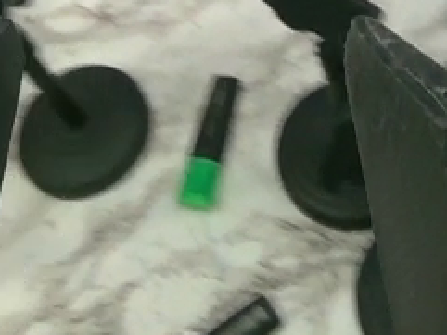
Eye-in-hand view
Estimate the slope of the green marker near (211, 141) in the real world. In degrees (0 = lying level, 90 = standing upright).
2 degrees

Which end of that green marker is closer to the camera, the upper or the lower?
the lower end

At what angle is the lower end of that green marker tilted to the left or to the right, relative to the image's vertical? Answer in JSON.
{"direction": "left", "degrees": 15}

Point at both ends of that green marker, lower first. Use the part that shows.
(193, 209) and (228, 76)

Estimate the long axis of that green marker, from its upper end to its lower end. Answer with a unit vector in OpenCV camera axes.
(-0.23, 0.90, -0.37)

